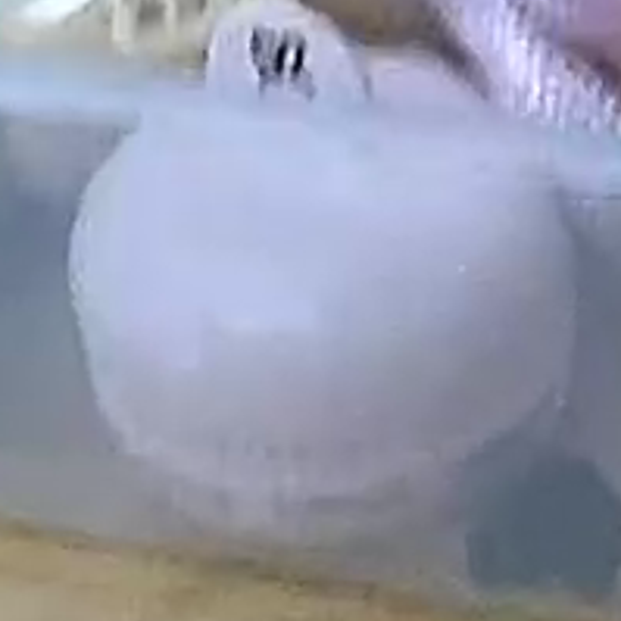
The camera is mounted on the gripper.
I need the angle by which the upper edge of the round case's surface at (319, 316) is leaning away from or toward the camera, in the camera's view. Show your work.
Normal (right, down, forward): [-0.34, 0.70, -0.63]
Result: toward the camera by 48°
